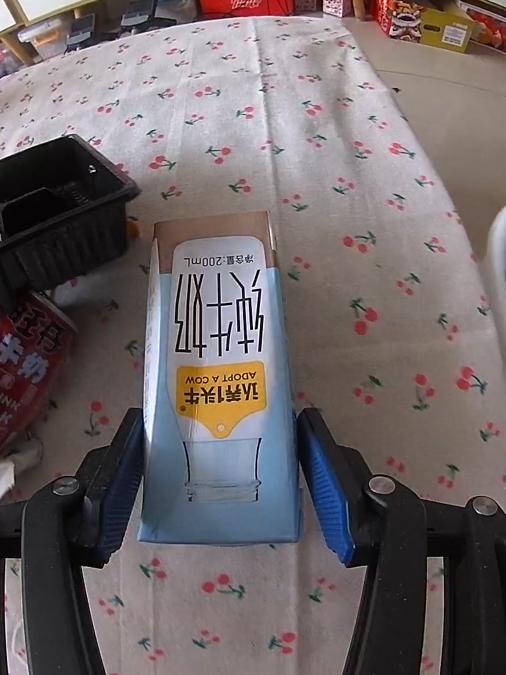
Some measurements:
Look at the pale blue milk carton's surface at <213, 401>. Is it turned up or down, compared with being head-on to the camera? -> up
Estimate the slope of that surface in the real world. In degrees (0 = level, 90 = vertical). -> 3 degrees
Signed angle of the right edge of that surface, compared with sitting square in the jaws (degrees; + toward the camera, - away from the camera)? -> 6
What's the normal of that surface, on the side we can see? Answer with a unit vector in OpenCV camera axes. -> [-0.02, -0.33, -0.94]
